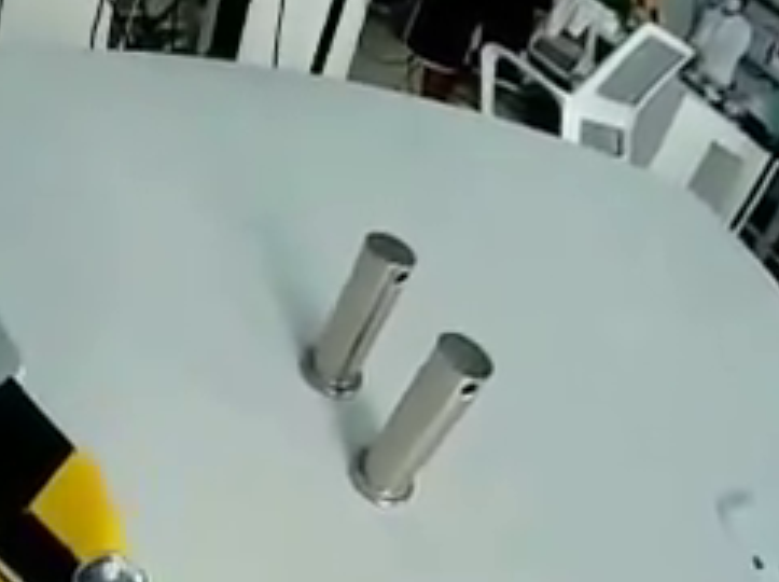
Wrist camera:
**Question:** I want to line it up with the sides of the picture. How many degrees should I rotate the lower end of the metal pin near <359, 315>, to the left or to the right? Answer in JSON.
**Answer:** {"turn": "right", "degrees": 28}

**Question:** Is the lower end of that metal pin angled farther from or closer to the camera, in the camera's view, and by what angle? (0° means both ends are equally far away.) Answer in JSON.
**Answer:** {"direction": "farther", "degrees": 33}

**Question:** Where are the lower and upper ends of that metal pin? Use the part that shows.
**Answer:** <318, 390> and <398, 238>

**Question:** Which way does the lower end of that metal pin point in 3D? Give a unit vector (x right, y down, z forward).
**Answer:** (-0.42, 0.76, 0.50)

